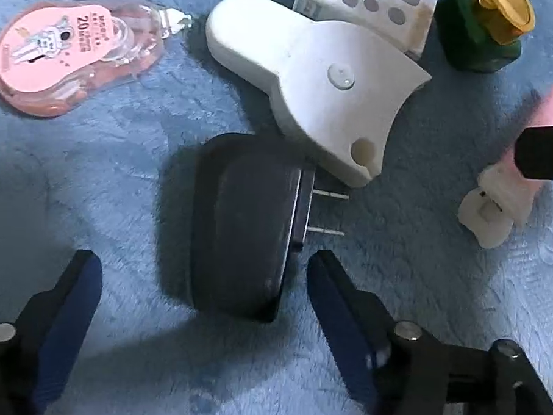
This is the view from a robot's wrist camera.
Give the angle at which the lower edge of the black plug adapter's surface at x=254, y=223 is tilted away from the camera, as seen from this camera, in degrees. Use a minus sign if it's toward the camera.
0
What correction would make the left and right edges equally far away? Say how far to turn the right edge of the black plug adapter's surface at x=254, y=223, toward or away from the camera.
turn it 4° toward the camera
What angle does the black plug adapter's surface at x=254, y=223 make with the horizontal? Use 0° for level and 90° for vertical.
4°
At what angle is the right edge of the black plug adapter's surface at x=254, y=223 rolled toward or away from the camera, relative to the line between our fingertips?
5° toward
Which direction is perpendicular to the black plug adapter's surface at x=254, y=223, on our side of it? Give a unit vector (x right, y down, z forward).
x=0.13, y=-0.04, z=-0.99
